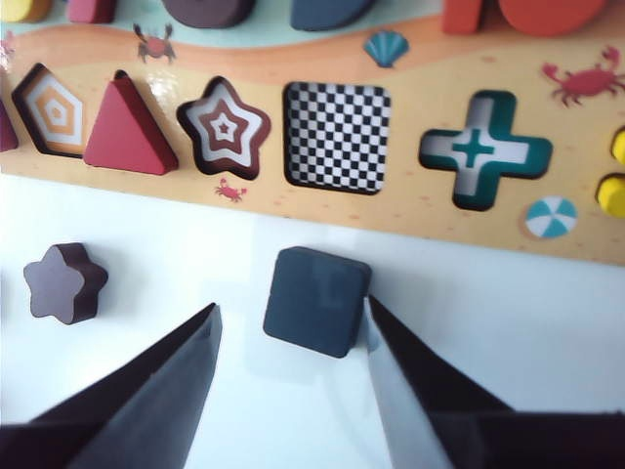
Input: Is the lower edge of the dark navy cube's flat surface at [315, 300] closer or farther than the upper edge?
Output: farther
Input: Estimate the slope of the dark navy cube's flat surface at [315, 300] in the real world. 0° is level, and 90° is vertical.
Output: 1 degree
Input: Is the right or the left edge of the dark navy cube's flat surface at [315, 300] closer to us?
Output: right
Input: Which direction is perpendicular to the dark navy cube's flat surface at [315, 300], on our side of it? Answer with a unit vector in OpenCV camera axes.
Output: (-0.32, 0.11, -0.94)
